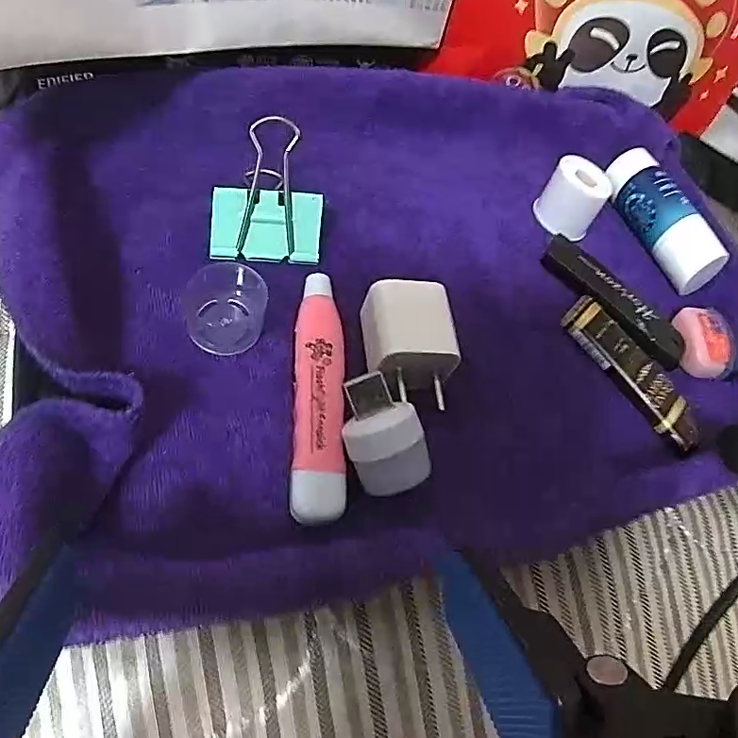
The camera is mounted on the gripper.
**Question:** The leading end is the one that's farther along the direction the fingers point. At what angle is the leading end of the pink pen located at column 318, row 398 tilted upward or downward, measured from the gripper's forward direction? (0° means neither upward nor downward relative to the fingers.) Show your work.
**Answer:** Ends: upper column 318, row 273; lower column 316, row 524
Axis, lower to upper (right, down, forward): x=-0.04, y=-0.88, z=0.48
Fingers: x=-0.19, y=-0.22, z=0.96
Result: 49° upward.

